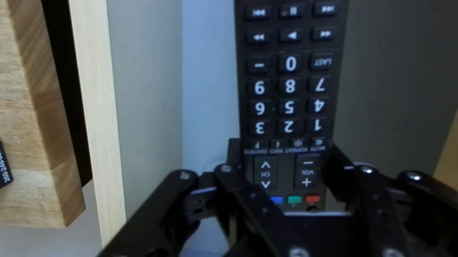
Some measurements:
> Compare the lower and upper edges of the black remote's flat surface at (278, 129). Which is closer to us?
Upper
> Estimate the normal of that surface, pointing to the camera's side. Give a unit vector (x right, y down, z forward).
[0.01, 0.35, -0.94]
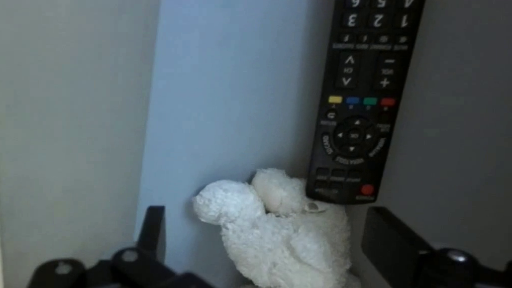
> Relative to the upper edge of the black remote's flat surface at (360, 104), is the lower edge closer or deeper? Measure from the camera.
Deeper
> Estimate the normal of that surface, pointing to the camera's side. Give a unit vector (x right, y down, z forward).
[0.00, 0.27, -0.96]
